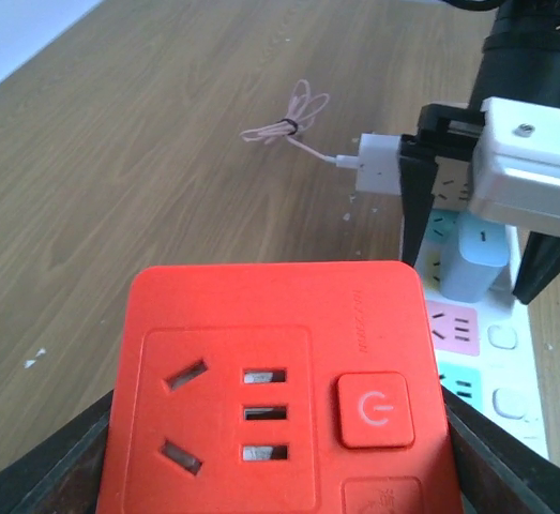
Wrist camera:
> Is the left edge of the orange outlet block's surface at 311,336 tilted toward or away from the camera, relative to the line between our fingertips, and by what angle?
1 degree toward the camera
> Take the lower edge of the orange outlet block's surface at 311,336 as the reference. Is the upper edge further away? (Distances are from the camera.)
yes
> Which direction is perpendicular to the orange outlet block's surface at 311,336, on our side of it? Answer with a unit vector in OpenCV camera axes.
[0.02, -0.46, -0.89]
